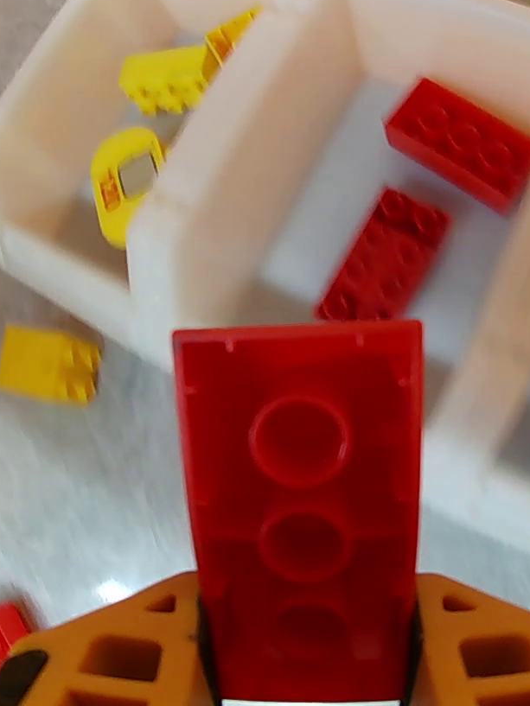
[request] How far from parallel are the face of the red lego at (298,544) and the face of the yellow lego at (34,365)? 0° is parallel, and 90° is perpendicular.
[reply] 19 degrees
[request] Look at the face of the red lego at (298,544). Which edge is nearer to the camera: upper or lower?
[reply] The upper edge
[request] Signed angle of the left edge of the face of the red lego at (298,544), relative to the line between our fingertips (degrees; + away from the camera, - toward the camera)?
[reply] 1
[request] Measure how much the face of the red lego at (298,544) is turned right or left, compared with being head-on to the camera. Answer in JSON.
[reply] {"direction": "left", "degrees": 2}
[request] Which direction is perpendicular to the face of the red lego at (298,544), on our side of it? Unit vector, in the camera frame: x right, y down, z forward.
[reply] [-0.08, 0.13, -0.99]
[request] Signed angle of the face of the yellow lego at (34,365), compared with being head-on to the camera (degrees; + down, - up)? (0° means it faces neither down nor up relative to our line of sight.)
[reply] -8
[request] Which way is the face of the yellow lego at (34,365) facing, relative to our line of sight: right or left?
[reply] Left
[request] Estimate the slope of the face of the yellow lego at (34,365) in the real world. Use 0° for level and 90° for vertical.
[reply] 1 degree
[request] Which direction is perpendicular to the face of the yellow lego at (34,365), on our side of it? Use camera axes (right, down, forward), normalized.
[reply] [-0.29, -0.12, -0.95]
